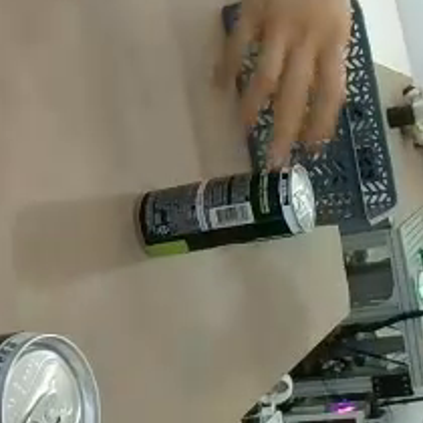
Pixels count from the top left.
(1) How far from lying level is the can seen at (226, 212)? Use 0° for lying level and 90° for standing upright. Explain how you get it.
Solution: Ends: left (139, 227); right (314, 198)
Axis, right to left (right, down, forward): (-0.91, 0.15, 0.38)
Up: (0.90, -0.16, -0.40)
Result: 88°.
